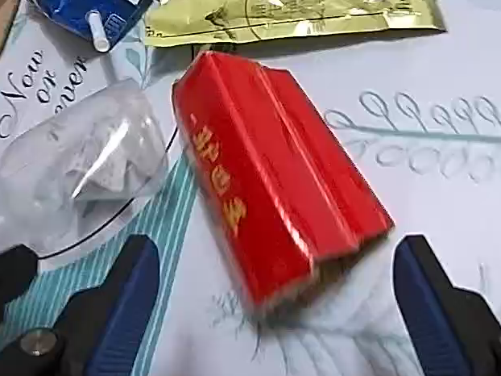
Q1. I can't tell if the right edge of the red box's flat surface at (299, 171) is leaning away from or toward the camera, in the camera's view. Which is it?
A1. away from the camera

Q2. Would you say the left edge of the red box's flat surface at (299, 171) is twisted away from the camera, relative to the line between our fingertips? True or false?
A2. false

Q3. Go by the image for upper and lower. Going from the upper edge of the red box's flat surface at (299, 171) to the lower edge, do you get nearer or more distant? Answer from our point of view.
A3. nearer

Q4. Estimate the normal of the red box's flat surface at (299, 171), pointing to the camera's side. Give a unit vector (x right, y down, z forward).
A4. [0.51, -0.50, -0.70]

